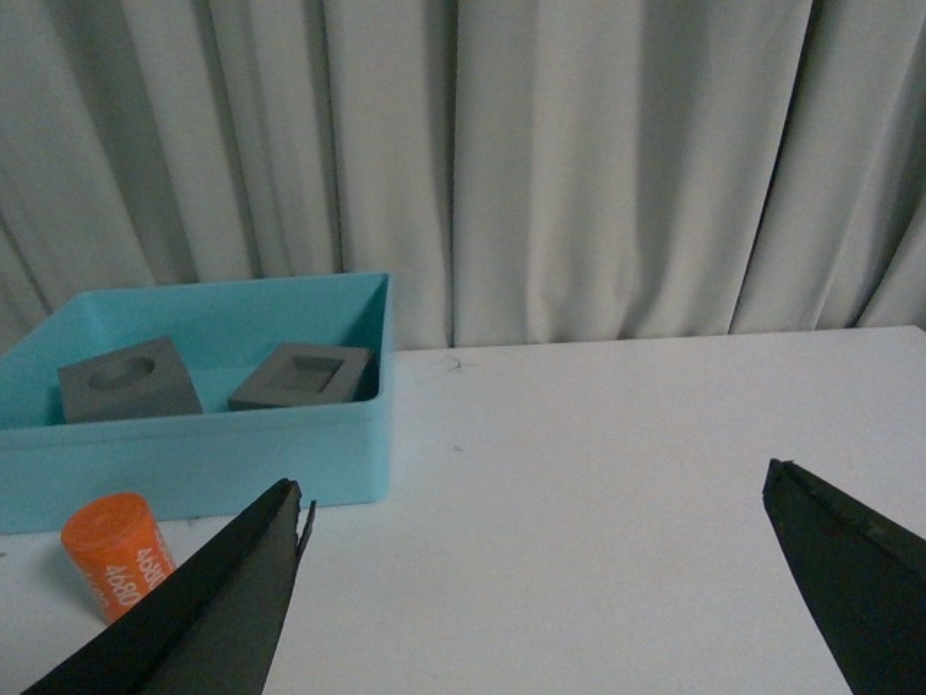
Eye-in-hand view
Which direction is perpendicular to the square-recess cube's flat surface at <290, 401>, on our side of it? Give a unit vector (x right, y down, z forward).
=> [-0.02, -0.86, -0.51]
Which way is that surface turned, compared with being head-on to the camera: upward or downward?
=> Up
